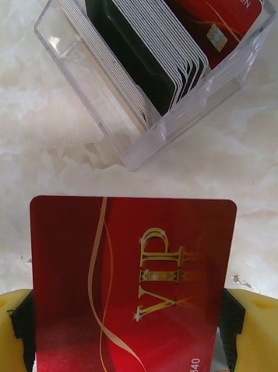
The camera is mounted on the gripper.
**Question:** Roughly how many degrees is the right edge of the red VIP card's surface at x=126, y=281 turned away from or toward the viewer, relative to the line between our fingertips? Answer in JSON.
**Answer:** {"direction": "away", "degrees": 5}

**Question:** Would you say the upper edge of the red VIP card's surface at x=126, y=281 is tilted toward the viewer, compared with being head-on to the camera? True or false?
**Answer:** true

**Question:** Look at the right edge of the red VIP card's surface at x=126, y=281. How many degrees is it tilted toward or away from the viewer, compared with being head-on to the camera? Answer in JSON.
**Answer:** {"direction": "away", "degrees": 5}

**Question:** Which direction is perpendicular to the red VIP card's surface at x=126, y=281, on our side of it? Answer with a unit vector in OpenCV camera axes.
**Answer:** (0.12, 0.20, -0.97)

